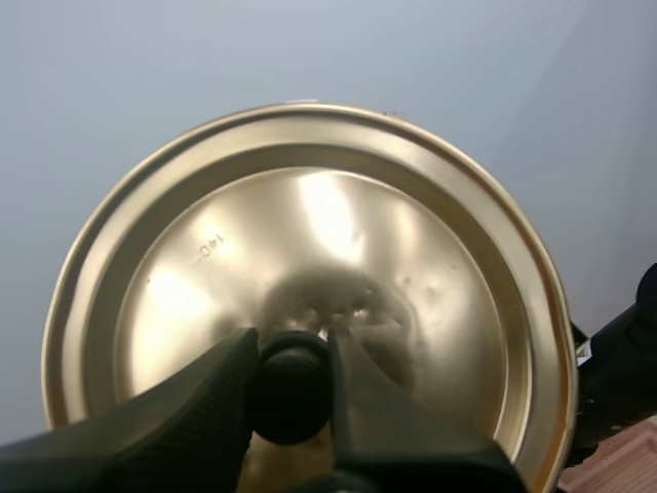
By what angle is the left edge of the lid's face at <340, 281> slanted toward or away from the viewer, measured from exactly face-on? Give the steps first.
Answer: Normal (right, down, forward): [-0.07, -0.01, -1.00]
Result: Away from the viewer by 2°
